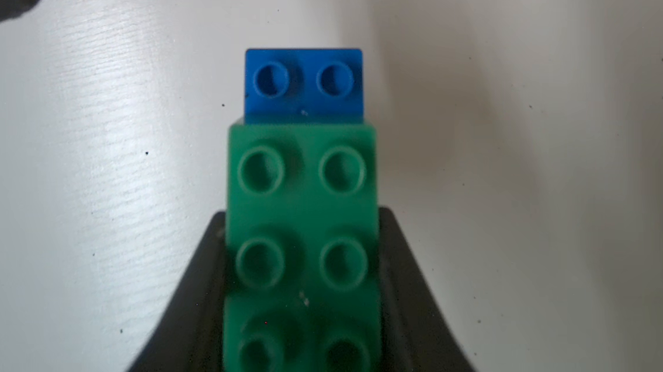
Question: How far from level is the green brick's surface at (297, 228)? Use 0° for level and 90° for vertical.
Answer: 4 degrees

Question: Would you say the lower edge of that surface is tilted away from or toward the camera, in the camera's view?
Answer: away from the camera

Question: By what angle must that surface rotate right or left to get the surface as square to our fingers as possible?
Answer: turn it 2 degrees right

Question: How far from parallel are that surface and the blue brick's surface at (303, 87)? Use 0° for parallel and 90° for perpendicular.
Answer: 3 degrees

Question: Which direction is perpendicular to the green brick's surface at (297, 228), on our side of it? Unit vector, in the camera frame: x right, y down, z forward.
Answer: [0.06, 0.20, -0.98]

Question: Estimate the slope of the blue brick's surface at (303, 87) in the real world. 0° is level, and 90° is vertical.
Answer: 1 degree

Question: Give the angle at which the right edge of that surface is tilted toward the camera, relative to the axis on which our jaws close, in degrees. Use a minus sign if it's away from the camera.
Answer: 2

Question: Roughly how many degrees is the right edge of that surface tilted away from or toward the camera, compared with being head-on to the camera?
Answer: 0 degrees

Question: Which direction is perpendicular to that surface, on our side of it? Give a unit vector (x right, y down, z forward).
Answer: [0.06, 0.25, -0.97]

